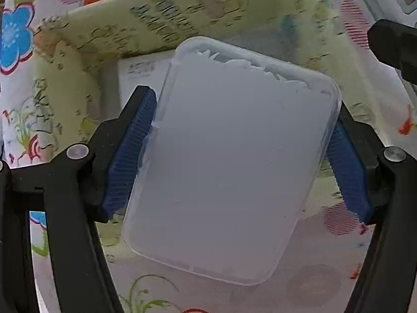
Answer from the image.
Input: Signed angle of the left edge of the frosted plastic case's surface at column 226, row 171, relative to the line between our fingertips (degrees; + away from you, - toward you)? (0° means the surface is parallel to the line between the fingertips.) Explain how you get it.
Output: Normal (right, down, forward): (-0.08, 0.26, -0.96)
Line between the fingertips: (1.00, 0.02, -0.06)
Result: 1
